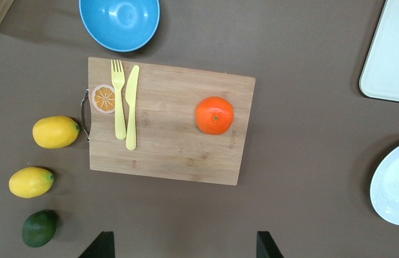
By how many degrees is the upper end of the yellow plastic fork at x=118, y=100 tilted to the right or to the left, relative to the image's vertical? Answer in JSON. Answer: {"direction": "left", "degrees": 3}
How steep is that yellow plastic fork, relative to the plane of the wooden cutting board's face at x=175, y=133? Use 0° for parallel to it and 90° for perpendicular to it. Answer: 1 degree
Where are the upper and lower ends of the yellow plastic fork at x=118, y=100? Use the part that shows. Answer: x=117, y=60 and x=120, y=139
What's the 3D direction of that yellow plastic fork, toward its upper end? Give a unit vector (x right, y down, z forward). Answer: (0.04, -0.98, -0.22)
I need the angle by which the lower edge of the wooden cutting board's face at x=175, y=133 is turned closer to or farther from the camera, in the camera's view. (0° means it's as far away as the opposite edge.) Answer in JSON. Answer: {"direction": "farther", "degrees": 14}
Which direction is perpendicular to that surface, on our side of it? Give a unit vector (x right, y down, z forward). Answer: (0.01, 0.23, -0.97)
